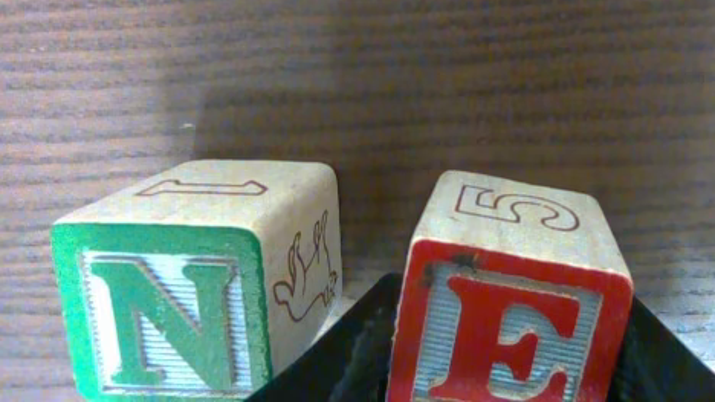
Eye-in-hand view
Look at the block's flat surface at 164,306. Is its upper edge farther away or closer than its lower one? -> closer
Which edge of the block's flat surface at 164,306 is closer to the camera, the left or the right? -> the right edge
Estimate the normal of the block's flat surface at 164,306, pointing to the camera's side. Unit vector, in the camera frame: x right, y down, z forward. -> x=-0.26, y=0.32, z=-0.91
